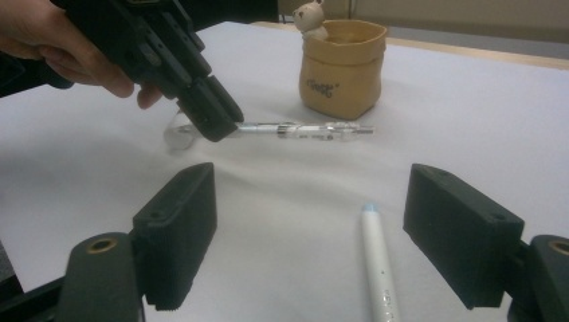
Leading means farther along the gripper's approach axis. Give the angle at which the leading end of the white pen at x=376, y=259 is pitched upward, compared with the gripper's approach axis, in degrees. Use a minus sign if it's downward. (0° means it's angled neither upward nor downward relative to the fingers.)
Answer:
23
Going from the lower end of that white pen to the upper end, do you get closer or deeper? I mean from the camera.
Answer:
deeper
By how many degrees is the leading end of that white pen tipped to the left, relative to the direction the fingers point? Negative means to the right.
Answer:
-7
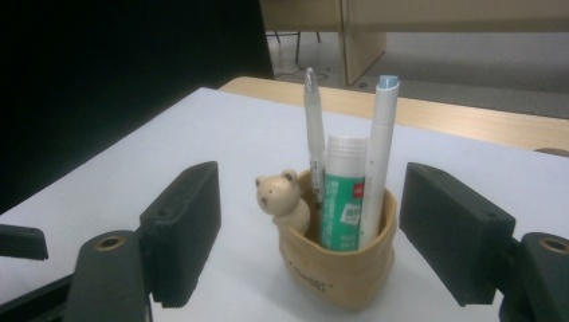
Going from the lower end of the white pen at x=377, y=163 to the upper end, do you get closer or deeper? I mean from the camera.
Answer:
closer
